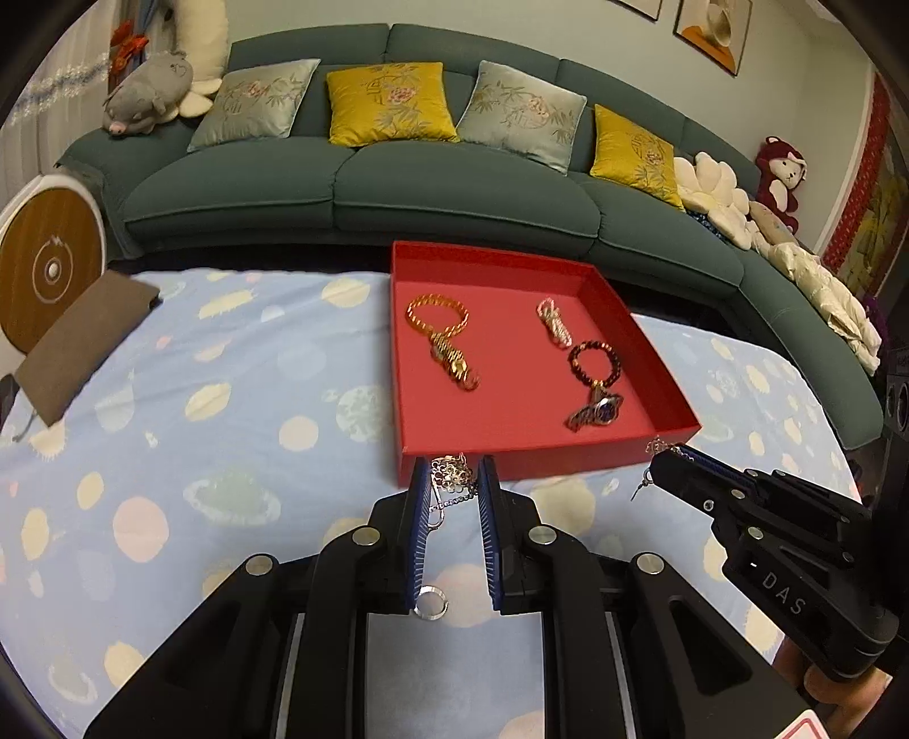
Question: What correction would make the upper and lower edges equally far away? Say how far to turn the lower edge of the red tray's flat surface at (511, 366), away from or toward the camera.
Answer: turn it 45° away from the camera

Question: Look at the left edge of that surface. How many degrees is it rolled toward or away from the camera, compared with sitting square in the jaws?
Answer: 9° toward the camera

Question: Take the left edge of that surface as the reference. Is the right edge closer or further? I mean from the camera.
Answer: further

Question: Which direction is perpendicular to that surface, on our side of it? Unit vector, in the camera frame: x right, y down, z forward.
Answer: [0.17, -0.67, -0.72]

